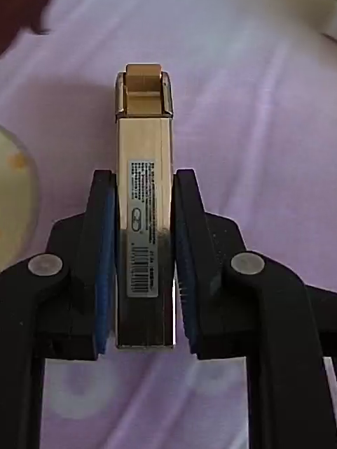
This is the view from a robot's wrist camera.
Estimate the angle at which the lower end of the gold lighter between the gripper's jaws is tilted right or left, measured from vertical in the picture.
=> 1° right.
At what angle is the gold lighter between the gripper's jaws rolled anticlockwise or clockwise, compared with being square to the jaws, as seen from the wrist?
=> 1° anticlockwise.
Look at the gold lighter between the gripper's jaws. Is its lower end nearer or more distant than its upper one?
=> Nearer.
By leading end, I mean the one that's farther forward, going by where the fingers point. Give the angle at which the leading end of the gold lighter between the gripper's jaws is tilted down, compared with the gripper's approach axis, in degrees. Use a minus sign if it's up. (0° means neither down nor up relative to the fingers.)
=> -48
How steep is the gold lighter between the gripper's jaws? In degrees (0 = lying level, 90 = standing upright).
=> 0°.
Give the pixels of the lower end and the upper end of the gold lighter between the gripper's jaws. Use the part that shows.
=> column 147, row 348 and column 141, row 64
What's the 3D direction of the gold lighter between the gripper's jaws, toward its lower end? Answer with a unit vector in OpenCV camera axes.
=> x=0.04, y=0.99, z=-0.12
